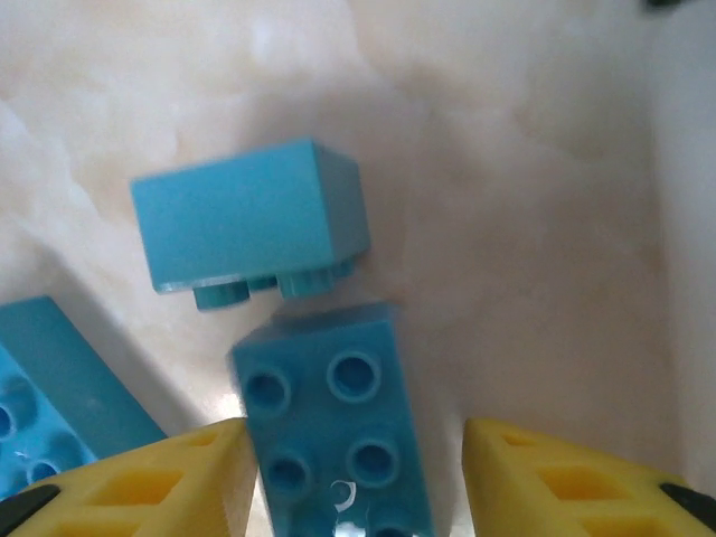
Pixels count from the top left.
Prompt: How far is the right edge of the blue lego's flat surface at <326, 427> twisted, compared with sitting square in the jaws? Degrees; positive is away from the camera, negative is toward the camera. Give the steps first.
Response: Normal (right, down, forward): [-0.10, 0.11, -0.99]
Line between the fingertips: [1.00, 0.00, 0.00]
Result: -6

